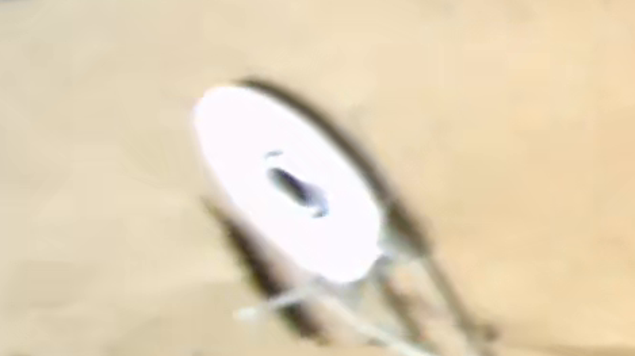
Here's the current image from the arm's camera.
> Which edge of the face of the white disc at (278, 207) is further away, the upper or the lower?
Lower.
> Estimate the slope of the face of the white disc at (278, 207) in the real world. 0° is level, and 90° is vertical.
62°.
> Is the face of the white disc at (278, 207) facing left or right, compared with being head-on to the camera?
Left.
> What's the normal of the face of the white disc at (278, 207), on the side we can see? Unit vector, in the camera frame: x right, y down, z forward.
x=-0.71, y=0.49, z=-0.50
